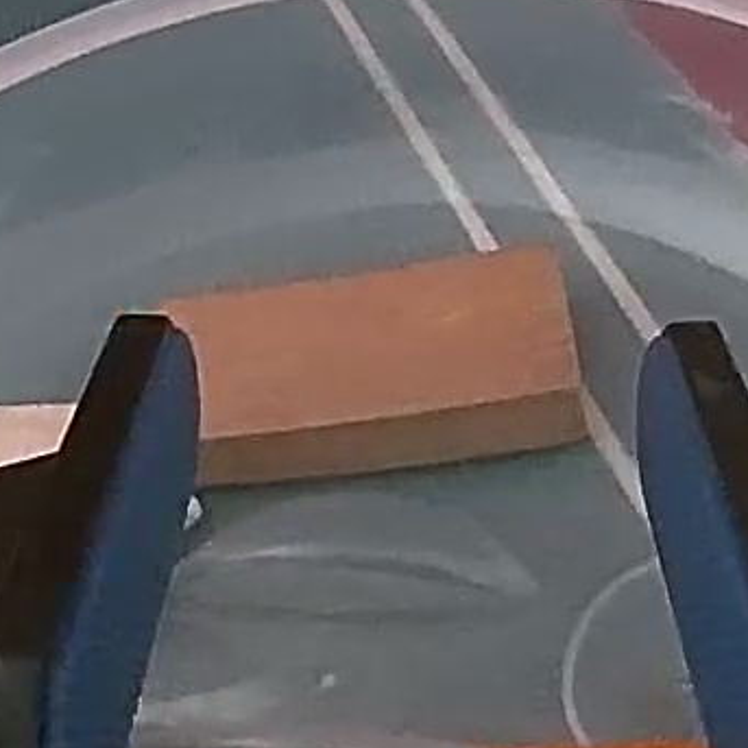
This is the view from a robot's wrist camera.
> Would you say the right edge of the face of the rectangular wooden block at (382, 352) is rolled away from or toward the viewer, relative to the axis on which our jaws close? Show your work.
Normal (right, down, forward): [-0.18, -0.55, -0.82]
Line between the fingertips: [1.00, 0.01, -0.02]
Result: Toward the viewer
